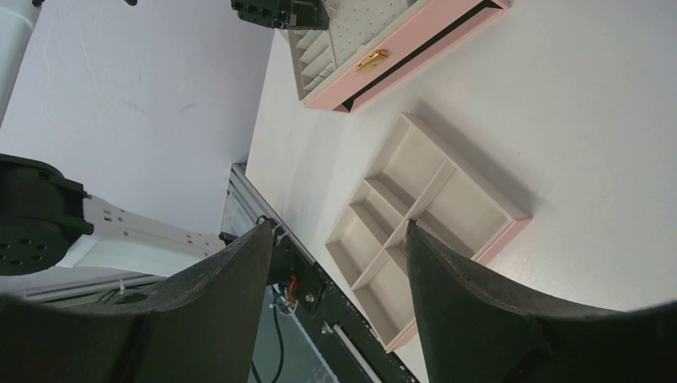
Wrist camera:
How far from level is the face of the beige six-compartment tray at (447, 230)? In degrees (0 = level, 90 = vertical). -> 0 deg
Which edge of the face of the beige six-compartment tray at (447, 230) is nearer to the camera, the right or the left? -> the right edge
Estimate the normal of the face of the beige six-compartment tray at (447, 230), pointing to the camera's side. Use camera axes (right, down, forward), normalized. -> x=-0.78, y=0.02, z=-0.63
